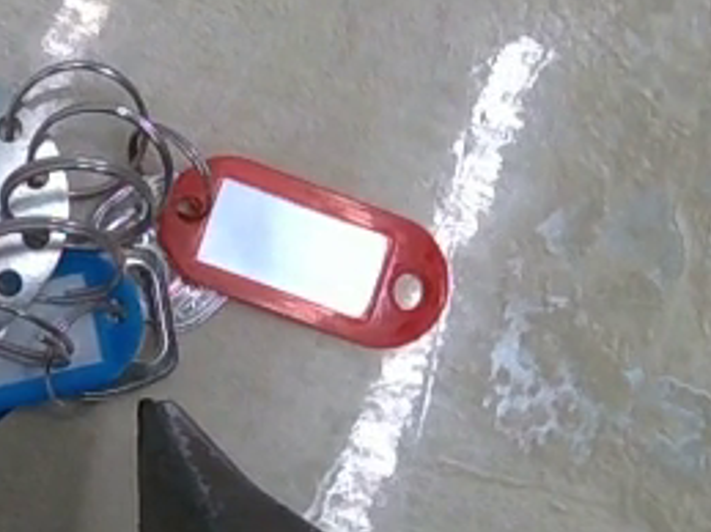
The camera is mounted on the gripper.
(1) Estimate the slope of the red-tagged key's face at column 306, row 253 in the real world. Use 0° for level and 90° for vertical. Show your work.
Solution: Normal (right, down, forward): (0.34, -0.02, -0.94)
Up: (0.30, -0.02, -0.96)
Result: 2°
